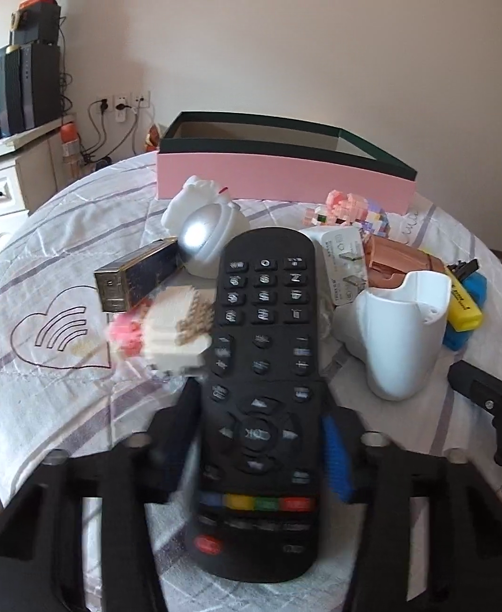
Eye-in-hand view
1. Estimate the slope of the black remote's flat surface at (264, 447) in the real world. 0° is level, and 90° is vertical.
13 degrees.
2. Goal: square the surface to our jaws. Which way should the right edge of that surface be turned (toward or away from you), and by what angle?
Turn it 4 degrees away from me.
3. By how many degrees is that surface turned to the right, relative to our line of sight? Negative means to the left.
-1
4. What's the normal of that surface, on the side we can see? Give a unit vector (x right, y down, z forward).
x=-0.06, y=-0.58, z=-0.81
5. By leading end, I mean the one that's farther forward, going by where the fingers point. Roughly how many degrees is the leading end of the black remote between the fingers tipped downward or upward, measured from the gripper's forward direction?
41 degrees up.
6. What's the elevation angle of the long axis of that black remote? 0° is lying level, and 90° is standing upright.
11 degrees.
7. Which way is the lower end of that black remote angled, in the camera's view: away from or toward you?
Toward.
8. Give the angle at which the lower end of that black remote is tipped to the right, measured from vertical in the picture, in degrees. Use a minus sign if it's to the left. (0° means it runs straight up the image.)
-2
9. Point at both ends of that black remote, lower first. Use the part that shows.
(256, 582) and (267, 227)
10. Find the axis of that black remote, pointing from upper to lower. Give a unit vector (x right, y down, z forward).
x=-0.05, y=0.82, z=-0.57
